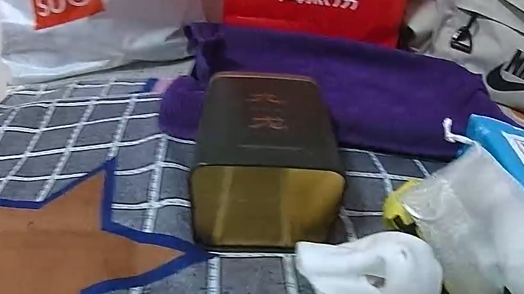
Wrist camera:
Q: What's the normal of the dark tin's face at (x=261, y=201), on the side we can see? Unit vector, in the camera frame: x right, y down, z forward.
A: (0.01, 0.56, -0.83)
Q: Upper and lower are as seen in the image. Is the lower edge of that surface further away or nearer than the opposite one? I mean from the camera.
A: further away
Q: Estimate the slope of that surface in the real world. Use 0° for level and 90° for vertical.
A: 89 deg
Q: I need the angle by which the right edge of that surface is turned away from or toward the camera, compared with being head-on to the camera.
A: away by 1 deg
